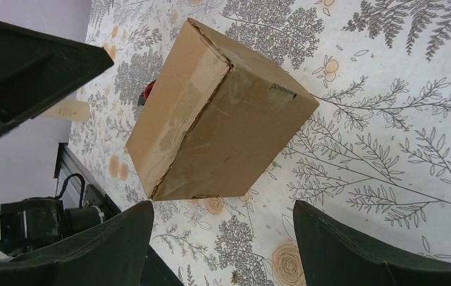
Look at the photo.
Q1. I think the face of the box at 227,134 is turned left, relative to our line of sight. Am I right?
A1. no

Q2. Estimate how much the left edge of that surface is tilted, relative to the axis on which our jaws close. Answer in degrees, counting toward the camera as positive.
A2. 30

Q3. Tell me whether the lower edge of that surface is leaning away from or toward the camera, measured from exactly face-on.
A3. away

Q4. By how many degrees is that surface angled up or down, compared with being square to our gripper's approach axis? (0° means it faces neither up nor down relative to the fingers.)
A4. 5° down

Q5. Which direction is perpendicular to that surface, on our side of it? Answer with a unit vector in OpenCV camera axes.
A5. x=0.49, y=0.66, z=-0.57

